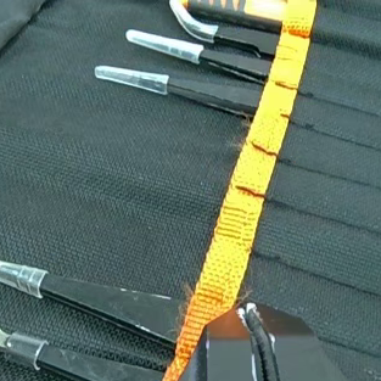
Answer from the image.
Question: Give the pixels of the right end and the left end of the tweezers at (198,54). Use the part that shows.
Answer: (268,73) and (125,35)

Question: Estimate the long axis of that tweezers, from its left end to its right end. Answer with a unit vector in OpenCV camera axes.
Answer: (0.92, 0.29, -0.25)

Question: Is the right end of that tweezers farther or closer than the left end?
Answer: Closer

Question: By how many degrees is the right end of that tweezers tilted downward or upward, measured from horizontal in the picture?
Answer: 15° down

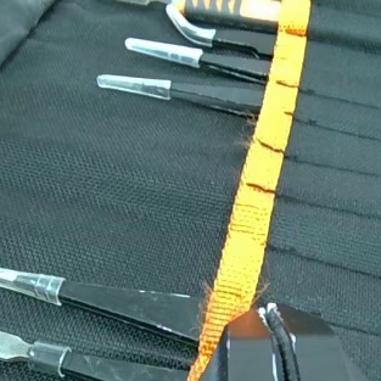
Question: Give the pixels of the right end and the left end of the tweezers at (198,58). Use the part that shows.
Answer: (268,73) and (125,43)

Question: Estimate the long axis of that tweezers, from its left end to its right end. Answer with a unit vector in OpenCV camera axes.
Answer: (0.95, 0.22, -0.21)

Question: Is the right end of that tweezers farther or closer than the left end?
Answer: Closer

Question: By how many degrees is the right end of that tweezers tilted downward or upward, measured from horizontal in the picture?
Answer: 12° down

